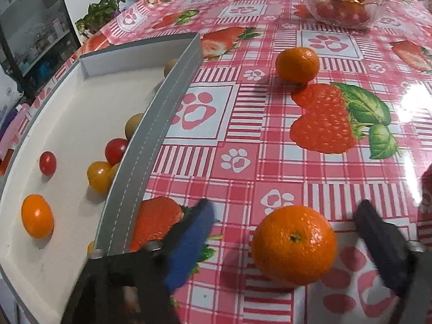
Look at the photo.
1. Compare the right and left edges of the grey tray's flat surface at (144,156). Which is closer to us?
left
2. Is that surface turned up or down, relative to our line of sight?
down
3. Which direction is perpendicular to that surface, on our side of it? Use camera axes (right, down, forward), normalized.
(0.97, 0.10, -0.24)
